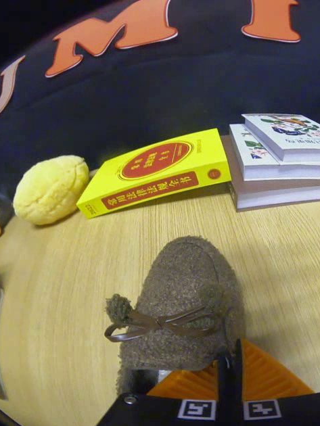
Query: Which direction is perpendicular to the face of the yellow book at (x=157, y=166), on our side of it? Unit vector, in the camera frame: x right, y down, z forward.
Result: (-0.40, -0.69, -0.60)
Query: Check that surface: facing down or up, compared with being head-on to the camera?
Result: Up
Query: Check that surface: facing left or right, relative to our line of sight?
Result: Left
